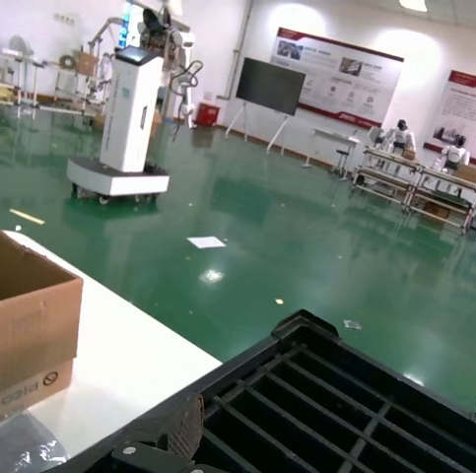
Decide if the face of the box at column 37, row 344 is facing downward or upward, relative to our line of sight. downward
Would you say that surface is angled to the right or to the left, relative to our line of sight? to the right
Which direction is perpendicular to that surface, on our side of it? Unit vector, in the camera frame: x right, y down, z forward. (0.78, 0.39, -0.48)
